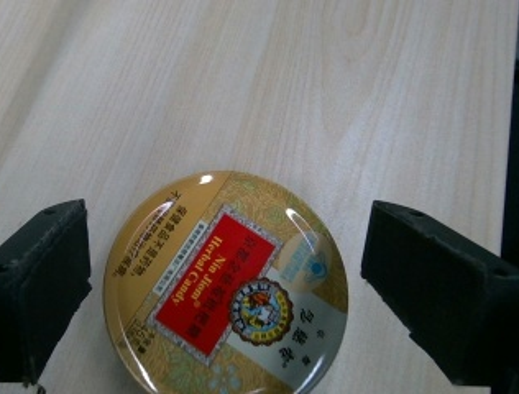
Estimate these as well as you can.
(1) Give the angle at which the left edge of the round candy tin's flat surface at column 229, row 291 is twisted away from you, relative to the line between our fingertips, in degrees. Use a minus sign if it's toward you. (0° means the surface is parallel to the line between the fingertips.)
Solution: -1
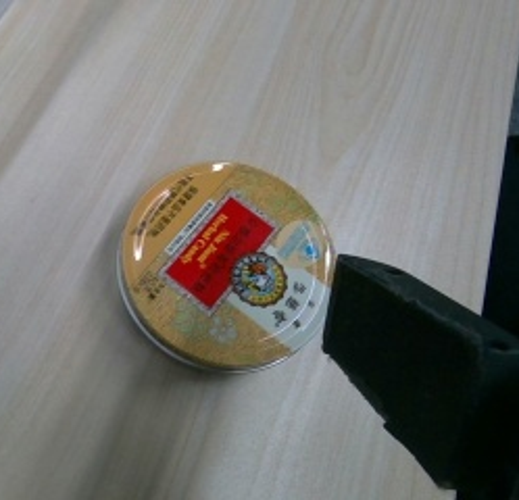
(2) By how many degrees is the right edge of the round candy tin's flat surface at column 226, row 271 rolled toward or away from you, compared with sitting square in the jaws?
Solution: 2 degrees away
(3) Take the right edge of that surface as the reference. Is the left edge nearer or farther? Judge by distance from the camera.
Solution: nearer
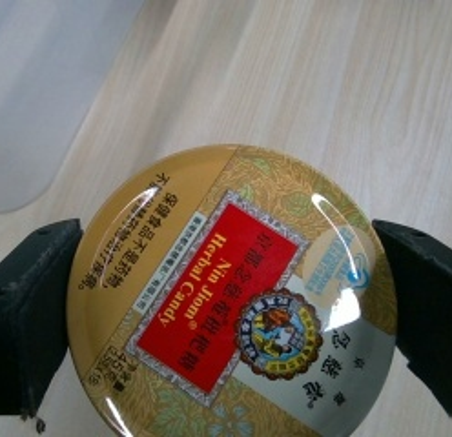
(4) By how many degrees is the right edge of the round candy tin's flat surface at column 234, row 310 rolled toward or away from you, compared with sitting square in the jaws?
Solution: 1 degree away
